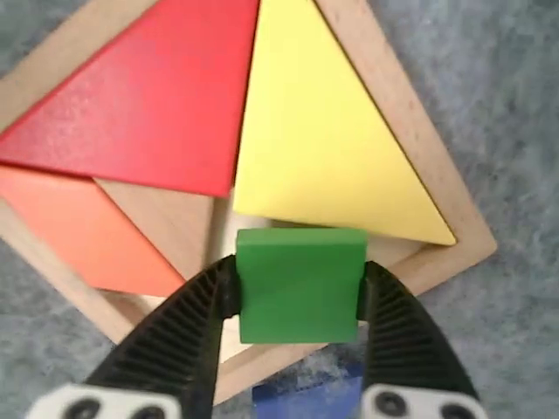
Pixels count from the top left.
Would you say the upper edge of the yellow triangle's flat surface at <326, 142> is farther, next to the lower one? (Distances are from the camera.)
no

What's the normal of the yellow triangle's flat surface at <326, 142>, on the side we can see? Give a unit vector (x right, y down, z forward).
[0.01, 0.37, -0.93]

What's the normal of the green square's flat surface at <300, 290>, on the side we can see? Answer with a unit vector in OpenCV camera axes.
[-0.01, 0.36, -0.93]

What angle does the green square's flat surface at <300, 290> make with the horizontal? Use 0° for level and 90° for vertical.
1°

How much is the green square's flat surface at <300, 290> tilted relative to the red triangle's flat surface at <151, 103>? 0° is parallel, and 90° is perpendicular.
1°

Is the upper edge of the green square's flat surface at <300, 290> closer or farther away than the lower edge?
closer

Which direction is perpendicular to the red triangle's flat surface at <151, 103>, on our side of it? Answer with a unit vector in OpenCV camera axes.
[-0.01, 0.35, -0.94]

